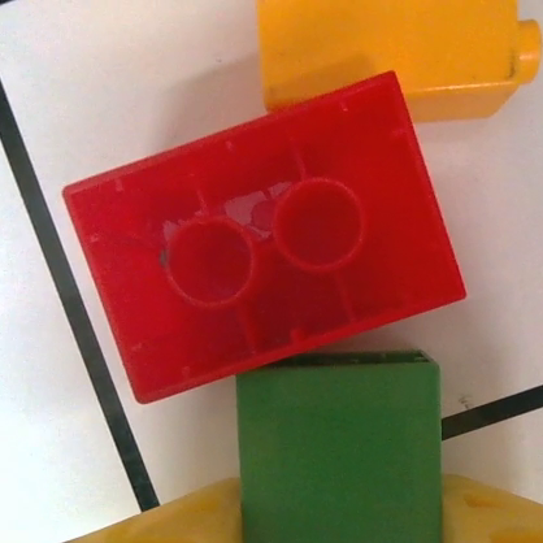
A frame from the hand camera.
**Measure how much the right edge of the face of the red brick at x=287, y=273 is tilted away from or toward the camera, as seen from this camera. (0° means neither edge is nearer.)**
Toward the camera by 7 degrees.

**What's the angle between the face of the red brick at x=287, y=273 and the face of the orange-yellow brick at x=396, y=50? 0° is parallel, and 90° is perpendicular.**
1 degree.

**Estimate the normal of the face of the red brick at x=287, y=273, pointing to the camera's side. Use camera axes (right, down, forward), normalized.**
x=-0.16, y=-0.02, z=-0.99

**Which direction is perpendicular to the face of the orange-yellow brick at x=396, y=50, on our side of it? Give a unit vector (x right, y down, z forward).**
x=-0.15, y=-0.05, z=-0.99

